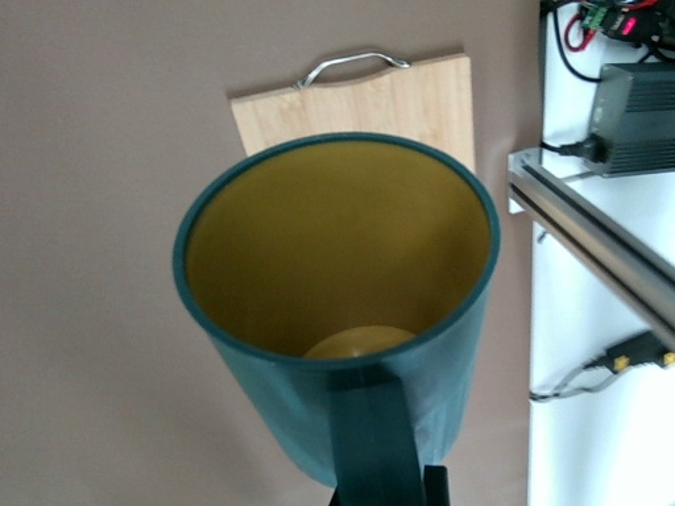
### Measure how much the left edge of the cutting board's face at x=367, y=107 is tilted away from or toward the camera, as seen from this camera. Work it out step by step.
Normal (right, down, forward): x=0.19, y=0.48, z=-0.86
Result: toward the camera by 14 degrees

